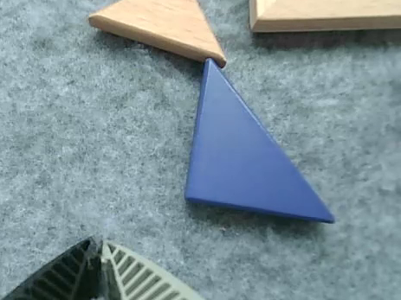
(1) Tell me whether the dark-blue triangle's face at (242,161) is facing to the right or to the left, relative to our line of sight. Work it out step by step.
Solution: Normal (right, down, forward): (0.13, -0.18, -0.97)
Result: Right.
